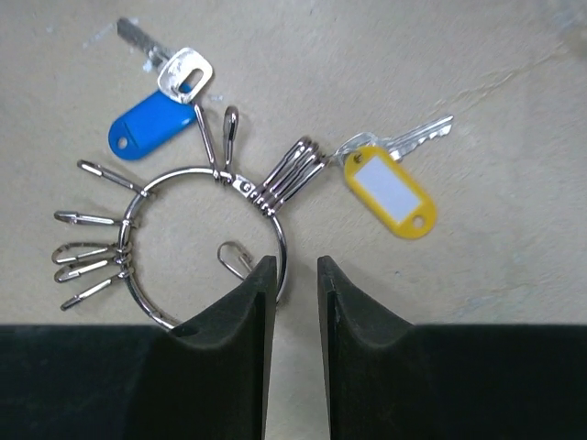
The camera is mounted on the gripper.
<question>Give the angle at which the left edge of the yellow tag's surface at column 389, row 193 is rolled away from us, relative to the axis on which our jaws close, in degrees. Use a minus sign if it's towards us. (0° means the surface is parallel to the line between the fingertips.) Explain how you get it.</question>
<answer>Normal (right, down, forward): x=-0.11, y=0.07, z=-0.99
Line between the fingertips: x=1.00, y=-0.01, z=-0.02
Result: 5</answer>
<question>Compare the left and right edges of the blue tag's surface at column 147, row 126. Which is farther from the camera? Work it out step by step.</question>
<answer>Normal (right, down, forward): x=-0.14, y=0.07, z=-0.99
Result: left</answer>
